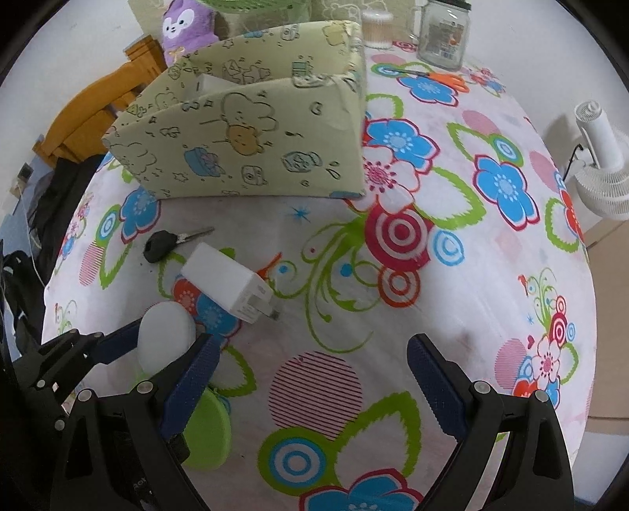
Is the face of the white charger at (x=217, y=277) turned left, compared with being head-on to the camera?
yes
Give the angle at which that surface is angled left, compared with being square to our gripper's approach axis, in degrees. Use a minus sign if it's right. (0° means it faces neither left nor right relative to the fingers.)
10
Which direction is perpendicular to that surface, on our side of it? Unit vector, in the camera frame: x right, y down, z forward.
[-0.13, -0.41, -0.90]
